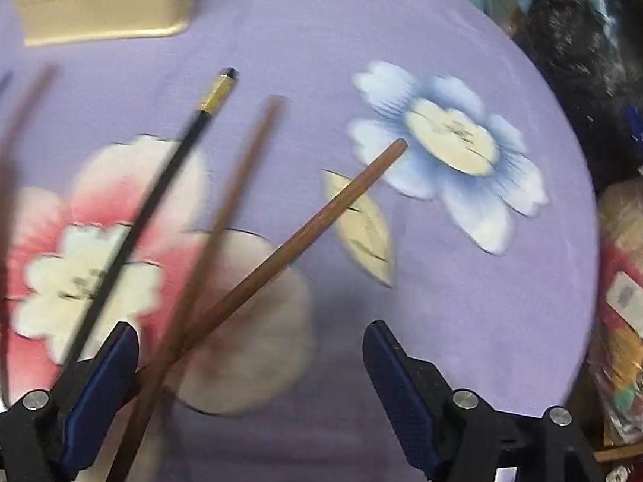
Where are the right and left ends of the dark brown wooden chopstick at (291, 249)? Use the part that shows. (404, 142) and (173, 353)
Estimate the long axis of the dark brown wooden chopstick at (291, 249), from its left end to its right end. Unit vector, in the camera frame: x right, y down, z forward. [0.63, -0.60, 0.49]
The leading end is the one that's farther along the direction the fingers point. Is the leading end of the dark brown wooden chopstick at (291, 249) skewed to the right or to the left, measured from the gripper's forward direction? right
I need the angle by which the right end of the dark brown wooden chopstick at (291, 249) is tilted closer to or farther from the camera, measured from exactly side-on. 31 degrees farther
